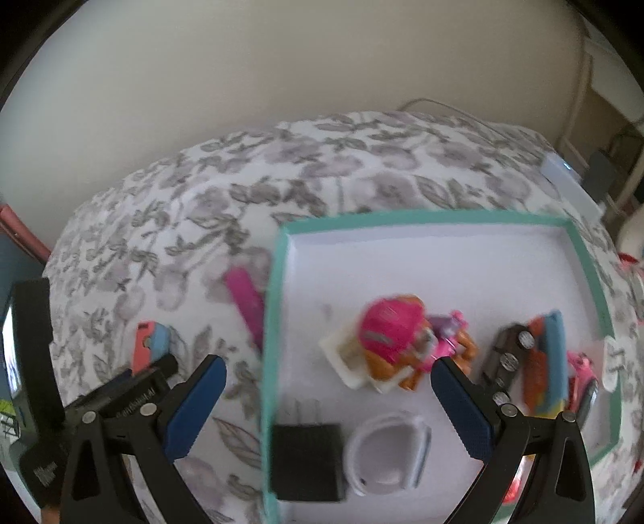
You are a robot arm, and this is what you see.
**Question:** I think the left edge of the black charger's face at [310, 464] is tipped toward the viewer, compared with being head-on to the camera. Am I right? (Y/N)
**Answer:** N

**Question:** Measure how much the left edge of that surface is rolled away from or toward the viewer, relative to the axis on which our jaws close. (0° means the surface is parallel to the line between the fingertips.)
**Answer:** Away from the viewer by 10 deg

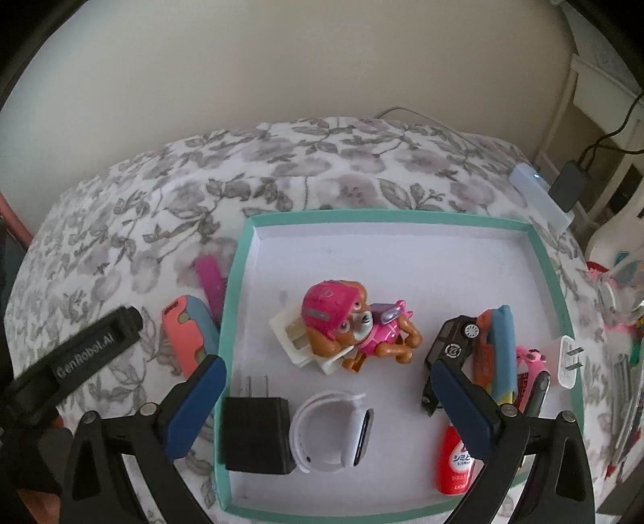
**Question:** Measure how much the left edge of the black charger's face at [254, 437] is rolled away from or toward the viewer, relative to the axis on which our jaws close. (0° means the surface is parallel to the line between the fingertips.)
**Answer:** Away from the viewer by 3 deg

